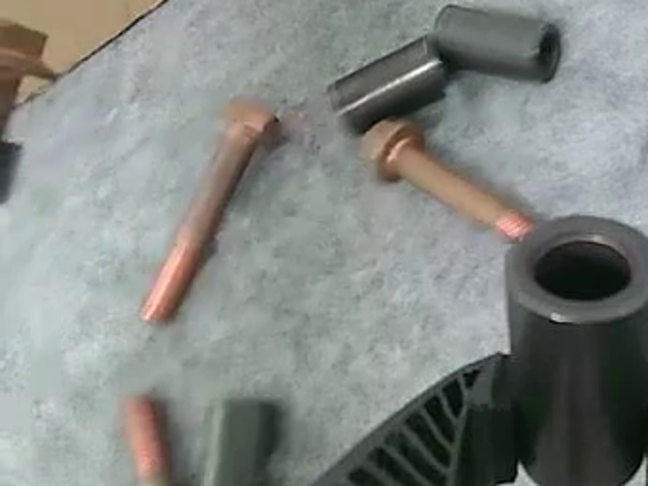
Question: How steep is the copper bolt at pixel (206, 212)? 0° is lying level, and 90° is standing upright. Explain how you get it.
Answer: Ends: upper (257, 105); lower (154, 324)
Axis, lower to upper (right, down, forward): (0.39, -0.92, -0.06)
Up: (-0.56, -0.28, -0.78)
Result: 5 degrees

